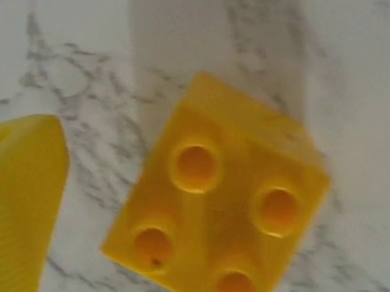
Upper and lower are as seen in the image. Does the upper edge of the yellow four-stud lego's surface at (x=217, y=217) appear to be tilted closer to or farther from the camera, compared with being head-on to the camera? closer to the camera
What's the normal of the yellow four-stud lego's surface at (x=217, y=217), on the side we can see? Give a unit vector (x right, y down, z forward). (-0.03, 0.18, -0.98)
